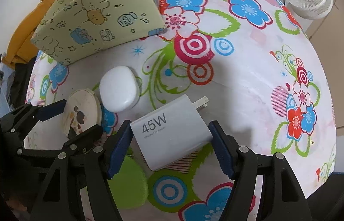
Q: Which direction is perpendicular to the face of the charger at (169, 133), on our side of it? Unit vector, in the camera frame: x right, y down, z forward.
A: x=-0.10, y=-0.31, z=-0.95
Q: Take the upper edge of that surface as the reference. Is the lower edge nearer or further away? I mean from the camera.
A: nearer
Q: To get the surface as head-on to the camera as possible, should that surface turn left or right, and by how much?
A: turn it right by 6 degrees
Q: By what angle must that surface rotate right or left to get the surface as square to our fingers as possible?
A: turn it right by 8 degrees
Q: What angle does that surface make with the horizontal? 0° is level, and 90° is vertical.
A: 9 degrees
